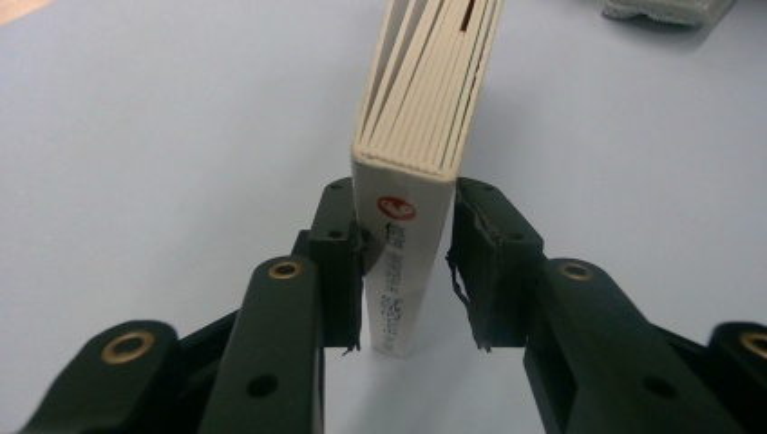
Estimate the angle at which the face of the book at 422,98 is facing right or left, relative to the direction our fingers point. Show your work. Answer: Normal (right, down, forward): (0.01, -0.35, -0.94)
Fingers: (0.00, -0.30, 0.95)
Result: 1° right.
